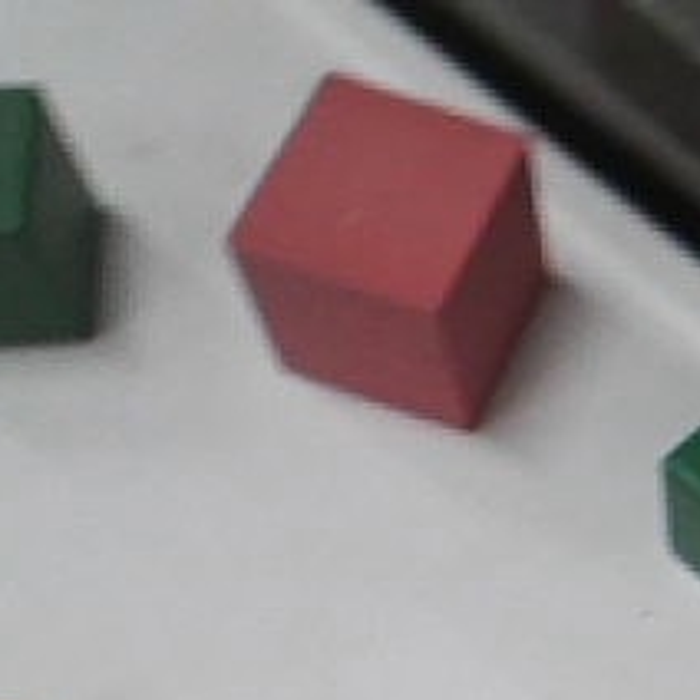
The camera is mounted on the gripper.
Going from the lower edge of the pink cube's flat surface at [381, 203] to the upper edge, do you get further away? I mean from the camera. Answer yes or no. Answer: Yes.
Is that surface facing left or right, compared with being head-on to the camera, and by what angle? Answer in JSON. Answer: {"direction": "left", "degrees": 13}
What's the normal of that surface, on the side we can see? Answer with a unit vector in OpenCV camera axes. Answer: (-0.20, -0.52, -0.83)
